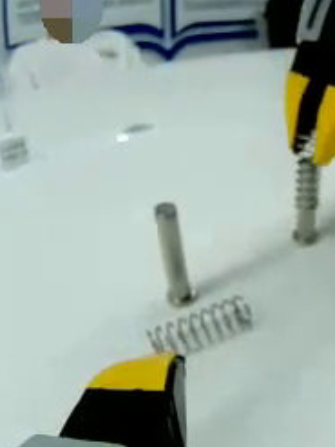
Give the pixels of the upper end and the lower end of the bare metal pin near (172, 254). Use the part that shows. (163, 203) and (183, 305)
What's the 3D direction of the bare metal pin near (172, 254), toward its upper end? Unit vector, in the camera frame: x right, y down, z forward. [-0.14, -0.84, -0.52]
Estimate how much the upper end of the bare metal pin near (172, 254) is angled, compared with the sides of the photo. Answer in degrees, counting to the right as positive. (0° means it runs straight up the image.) -11
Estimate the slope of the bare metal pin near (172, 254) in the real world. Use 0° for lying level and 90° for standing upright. 89 degrees
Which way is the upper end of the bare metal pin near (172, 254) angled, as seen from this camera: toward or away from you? Toward
